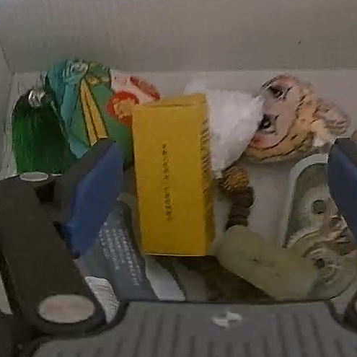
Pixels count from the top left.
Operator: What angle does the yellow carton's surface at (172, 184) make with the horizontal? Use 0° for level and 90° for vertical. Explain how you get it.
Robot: Normal (right, down, forward): [-0.13, 0.15, -0.98]
Up: [0.00, -0.39, -0.92]
Result: 33 degrees.
